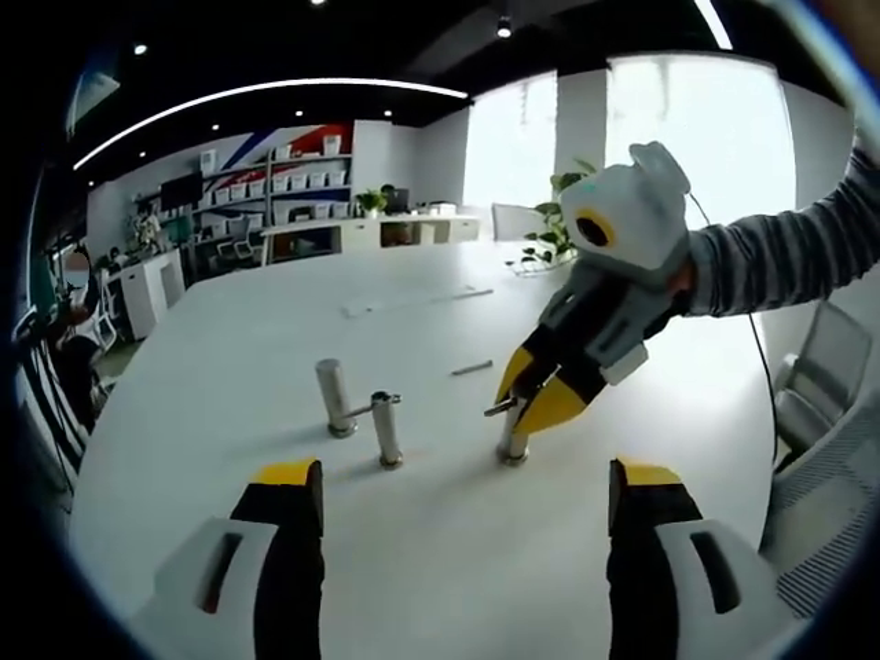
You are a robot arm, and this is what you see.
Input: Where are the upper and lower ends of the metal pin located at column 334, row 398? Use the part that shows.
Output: column 325, row 359 and column 344, row 437
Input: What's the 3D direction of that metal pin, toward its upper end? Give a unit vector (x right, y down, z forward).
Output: (0.01, -0.92, -0.40)
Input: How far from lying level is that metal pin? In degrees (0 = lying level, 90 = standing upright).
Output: 88°
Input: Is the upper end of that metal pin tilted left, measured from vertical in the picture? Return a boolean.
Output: true
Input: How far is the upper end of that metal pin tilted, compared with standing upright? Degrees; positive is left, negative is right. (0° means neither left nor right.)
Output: 0
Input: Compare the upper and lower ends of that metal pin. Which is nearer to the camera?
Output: the upper end
